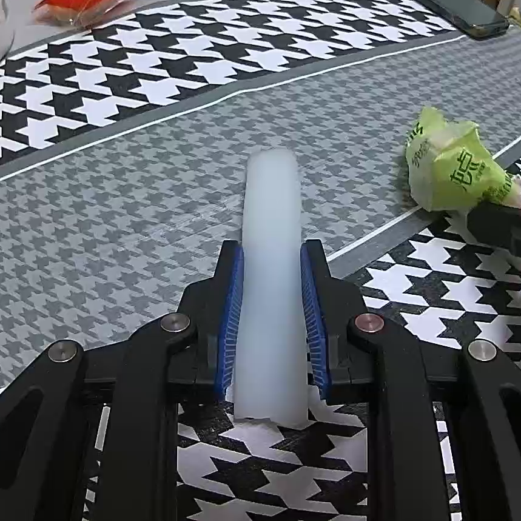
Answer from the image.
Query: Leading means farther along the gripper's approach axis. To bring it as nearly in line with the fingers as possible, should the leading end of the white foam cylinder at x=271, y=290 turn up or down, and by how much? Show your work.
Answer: Ends: upper x=271, y=149; lower x=272, y=429
Axis, lower to upper (right, down, forward): [0.01, -0.88, 0.47]
Fingers: [0.01, -0.52, 0.85]
Result: turn it down by 31°
